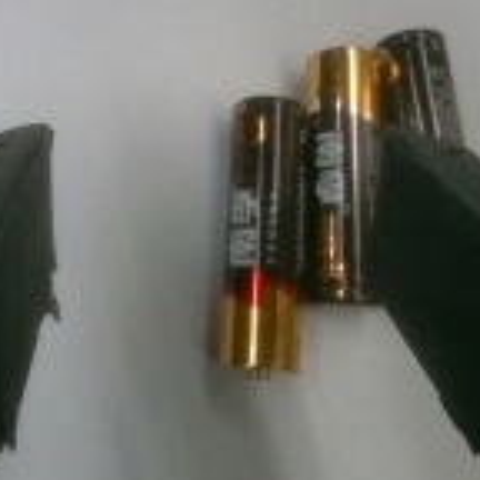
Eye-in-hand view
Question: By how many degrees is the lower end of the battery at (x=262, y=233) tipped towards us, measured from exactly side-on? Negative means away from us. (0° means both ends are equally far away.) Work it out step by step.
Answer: Ends: lower (x=257, y=375); upper (x=266, y=98)
Axis, upper to lower (right, down, forward): (-0.05, 0.99, -0.12)
Result: 8

